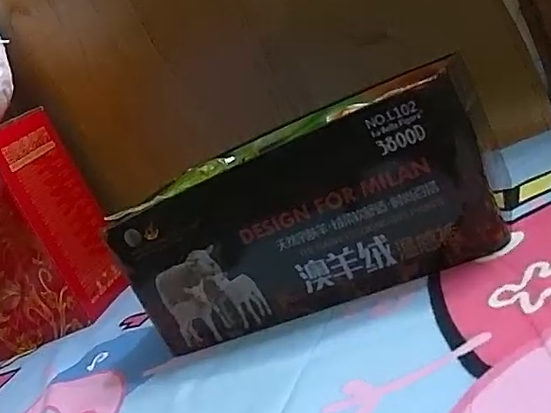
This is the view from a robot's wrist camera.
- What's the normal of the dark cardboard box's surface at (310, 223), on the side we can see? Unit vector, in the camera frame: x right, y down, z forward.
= x=-0.32, y=0.33, z=-0.89
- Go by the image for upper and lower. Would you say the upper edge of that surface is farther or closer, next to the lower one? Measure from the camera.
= closer
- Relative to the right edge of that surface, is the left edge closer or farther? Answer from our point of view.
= farther
